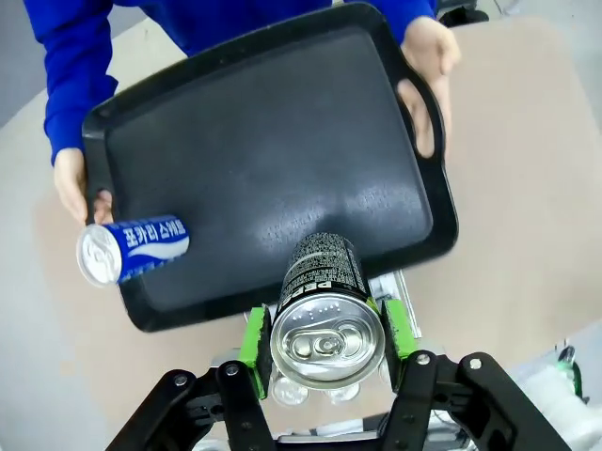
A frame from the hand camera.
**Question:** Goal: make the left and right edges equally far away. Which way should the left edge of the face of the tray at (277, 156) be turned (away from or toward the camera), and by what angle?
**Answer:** turn it 11° toward the camera

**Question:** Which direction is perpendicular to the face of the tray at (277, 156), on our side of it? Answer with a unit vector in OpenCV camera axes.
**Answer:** x=-0.12, y=0.11, z=-0.99

